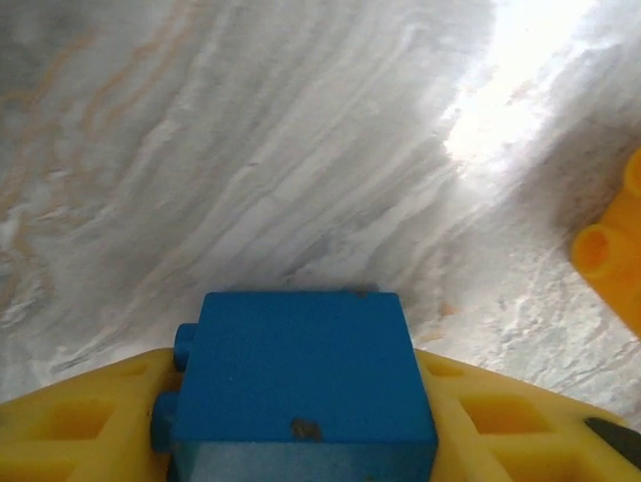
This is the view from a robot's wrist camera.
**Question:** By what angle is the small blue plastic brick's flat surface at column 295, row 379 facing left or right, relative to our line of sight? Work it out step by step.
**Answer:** Normal (right, down, forward): [0.04, -0.84, -0.54]
Result: Right by 1°

